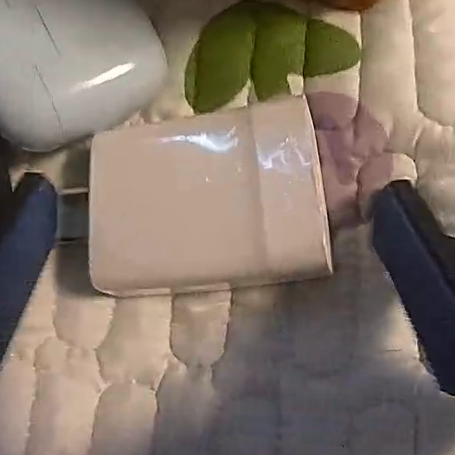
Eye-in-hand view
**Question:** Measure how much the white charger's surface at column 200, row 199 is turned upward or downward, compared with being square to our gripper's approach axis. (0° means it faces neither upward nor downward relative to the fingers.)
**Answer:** up by 41°

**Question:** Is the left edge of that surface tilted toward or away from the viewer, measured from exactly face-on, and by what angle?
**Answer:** away by 17°

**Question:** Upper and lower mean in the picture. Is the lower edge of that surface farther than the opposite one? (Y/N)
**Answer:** N

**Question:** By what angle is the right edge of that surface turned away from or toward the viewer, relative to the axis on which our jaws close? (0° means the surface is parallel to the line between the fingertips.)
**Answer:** toward by 15°

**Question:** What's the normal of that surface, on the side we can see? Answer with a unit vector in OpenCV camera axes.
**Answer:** x=-0.24, y=-0.11, z=-0.96

